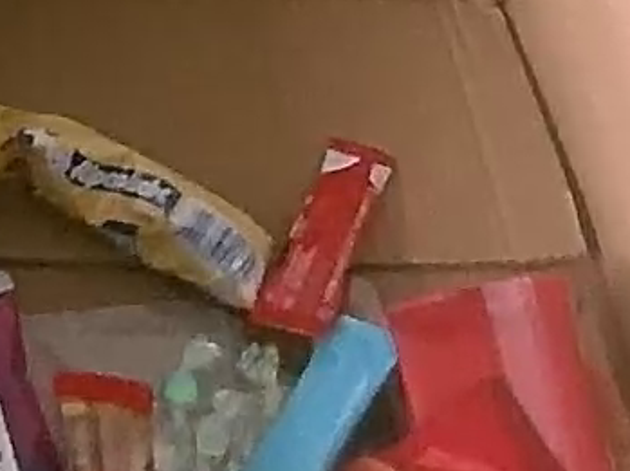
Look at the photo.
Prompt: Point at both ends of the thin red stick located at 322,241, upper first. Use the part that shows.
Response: 367,142 and 276,340

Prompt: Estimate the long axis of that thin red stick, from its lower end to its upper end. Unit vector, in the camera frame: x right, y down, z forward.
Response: x=0.31, y=-0.65, z=0.69

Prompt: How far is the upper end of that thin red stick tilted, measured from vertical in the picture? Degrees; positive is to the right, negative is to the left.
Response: 25

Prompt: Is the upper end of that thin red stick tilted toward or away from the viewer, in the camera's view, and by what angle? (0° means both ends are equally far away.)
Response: away by 44°

